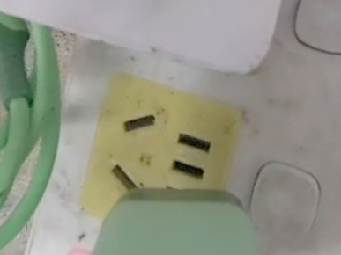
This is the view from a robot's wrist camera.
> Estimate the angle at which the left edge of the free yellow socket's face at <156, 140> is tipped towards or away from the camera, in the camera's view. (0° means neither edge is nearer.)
Away from the camera by 11°
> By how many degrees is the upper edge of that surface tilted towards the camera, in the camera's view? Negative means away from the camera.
9
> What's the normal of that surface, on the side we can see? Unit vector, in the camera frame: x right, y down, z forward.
x=-0.17, y=0.14, z=-0.98
